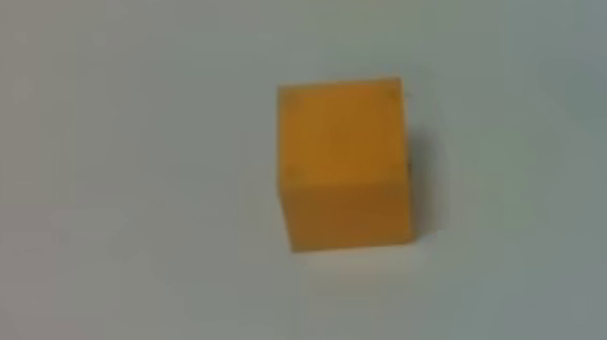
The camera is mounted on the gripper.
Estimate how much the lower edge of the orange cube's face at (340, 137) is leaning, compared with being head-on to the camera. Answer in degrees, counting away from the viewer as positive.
-36

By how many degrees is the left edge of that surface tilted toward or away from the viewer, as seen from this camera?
away by 6°

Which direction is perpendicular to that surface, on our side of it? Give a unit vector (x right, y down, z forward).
[-0.10, -0.57, -0.81]

